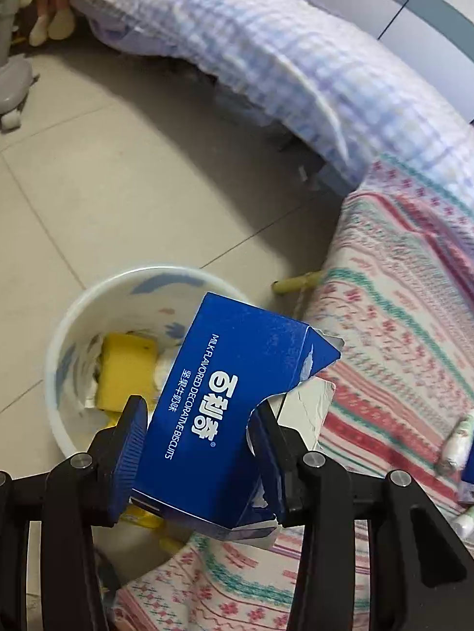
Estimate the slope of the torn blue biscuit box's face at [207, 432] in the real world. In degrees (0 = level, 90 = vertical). 21°.
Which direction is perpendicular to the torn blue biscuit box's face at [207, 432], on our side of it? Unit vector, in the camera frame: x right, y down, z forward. x=0.01, y=-0.36, z=-0.93
